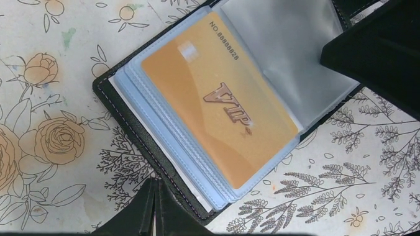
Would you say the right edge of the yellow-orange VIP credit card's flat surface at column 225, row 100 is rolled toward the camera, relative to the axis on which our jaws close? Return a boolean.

false

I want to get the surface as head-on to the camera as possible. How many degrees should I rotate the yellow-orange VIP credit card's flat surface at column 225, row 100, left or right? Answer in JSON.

{"turn": "left", "degrees": 27}

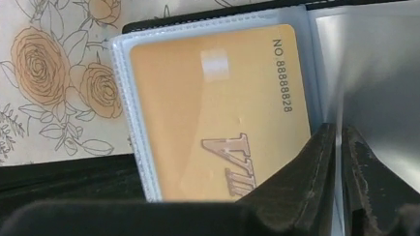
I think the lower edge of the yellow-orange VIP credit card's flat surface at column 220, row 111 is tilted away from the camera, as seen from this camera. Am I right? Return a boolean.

true

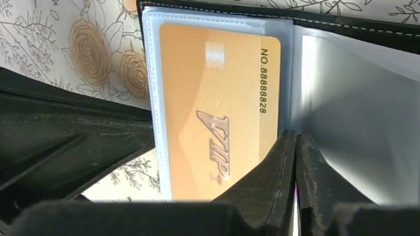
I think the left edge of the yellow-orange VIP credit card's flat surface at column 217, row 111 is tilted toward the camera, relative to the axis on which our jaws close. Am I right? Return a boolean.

false

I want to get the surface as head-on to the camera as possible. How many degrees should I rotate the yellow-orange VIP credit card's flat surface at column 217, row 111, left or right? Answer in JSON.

{"turn": "right", "degrees": 31}

